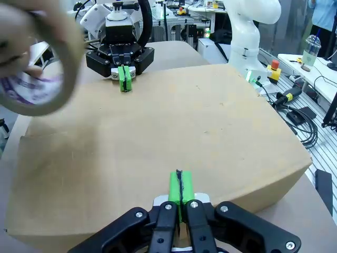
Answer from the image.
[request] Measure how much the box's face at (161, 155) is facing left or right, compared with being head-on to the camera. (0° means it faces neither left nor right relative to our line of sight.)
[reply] Left by 4 deg.
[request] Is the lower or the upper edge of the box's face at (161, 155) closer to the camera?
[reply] The lower edge.
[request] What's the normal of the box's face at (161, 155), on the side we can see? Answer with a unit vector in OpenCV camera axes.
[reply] (-0.03, -0.77, -0.64)
